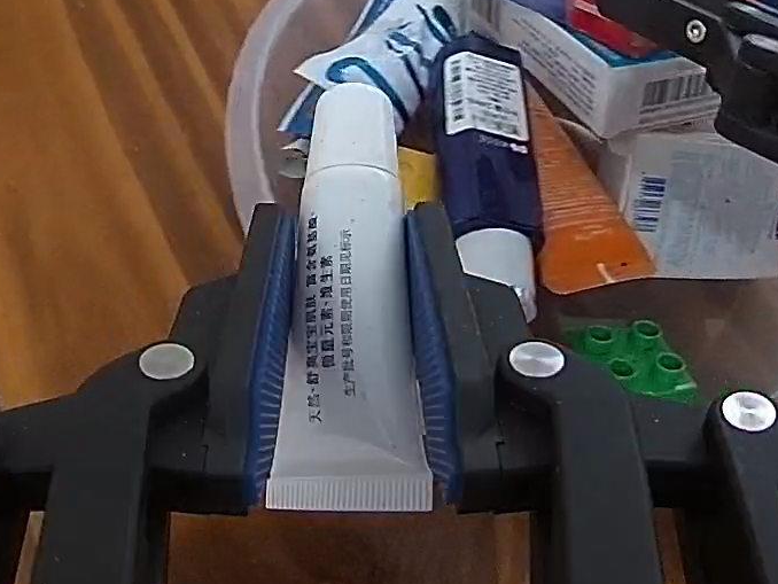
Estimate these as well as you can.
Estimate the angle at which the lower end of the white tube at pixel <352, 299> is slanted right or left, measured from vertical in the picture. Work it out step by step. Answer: Ends: lower <353, 512>; upper <351, 83>
Result: 0 degrees
